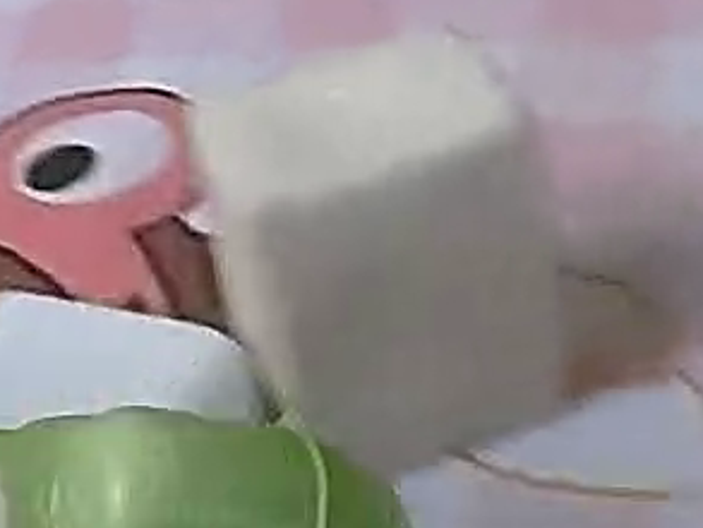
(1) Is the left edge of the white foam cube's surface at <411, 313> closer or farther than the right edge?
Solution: closer
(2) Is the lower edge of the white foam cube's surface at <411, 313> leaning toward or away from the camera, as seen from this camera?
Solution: away
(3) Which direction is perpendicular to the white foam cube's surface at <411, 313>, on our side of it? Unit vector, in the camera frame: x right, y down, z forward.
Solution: x=0.32, y=0.50, z=-0.80
